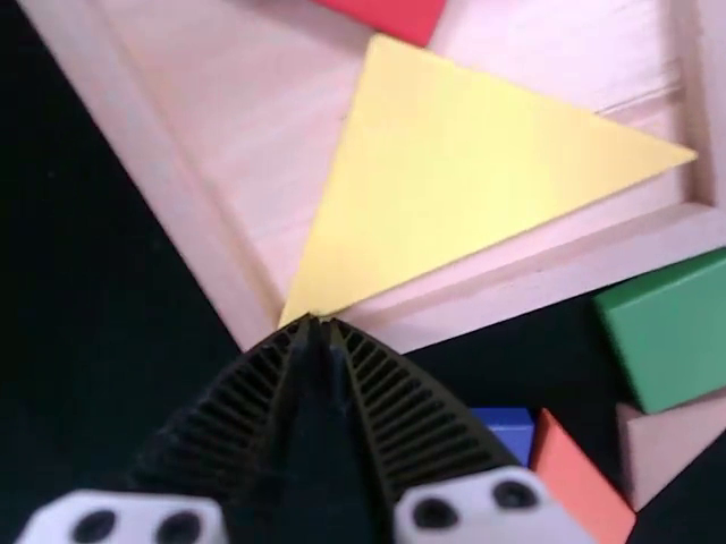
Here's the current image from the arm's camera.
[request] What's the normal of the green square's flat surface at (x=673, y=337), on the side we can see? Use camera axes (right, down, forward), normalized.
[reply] (0.02, 0.44, -0.90)
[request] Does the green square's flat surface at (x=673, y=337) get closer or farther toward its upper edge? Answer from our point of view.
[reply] Closer.
